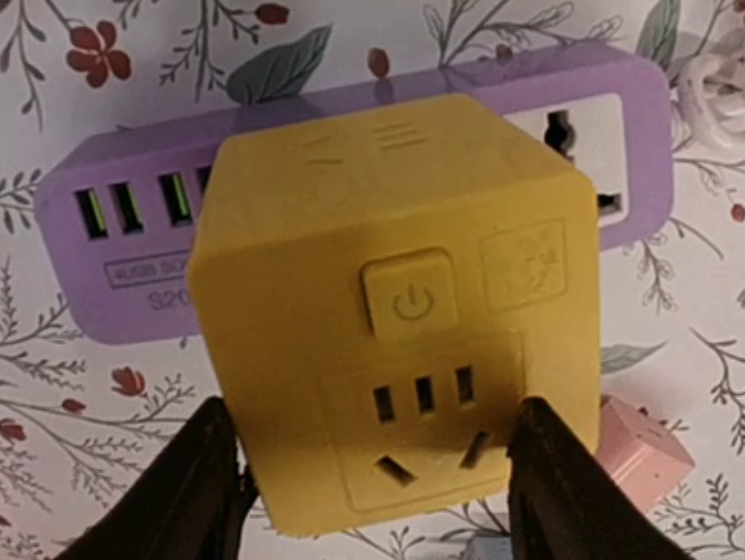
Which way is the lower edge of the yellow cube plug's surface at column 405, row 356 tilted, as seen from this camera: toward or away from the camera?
away
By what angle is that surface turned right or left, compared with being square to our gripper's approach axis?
right by 8 deg
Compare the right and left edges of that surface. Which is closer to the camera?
left
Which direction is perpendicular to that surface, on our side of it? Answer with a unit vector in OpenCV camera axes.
[0.13, 0.44, -0.89]
